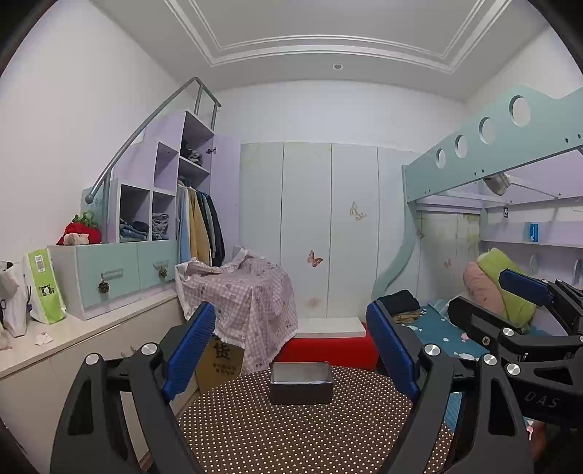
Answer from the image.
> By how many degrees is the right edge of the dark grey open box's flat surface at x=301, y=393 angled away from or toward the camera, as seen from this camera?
2° away from the camera
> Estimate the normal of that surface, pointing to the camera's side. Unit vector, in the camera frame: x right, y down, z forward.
[-0.01, 0.02, -1.00]
